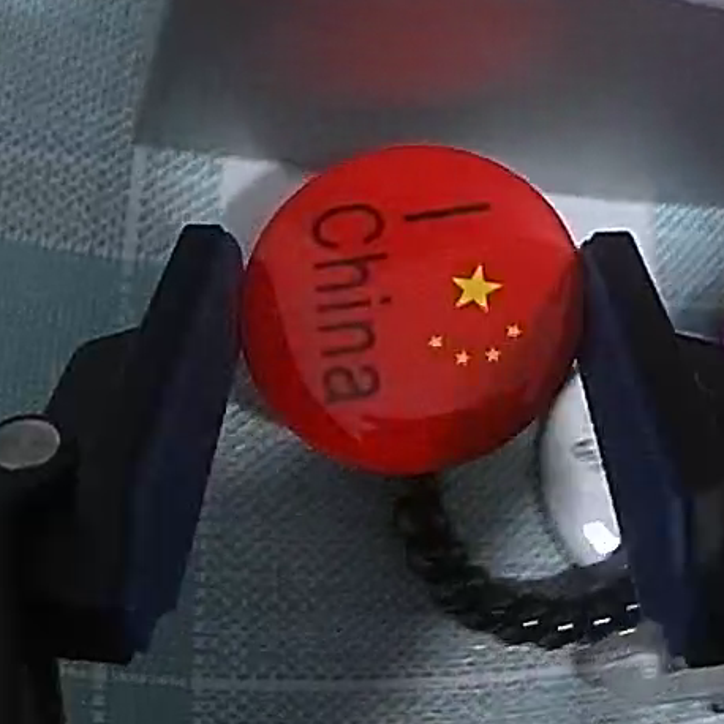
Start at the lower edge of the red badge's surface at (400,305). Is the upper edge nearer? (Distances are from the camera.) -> No.
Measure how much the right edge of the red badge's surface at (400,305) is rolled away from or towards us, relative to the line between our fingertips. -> 7 degrees towards.
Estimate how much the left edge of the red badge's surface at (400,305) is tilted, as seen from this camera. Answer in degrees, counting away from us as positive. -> 7
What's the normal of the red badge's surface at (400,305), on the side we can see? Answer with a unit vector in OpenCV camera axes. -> (-0.15, -0.33, -0.93)
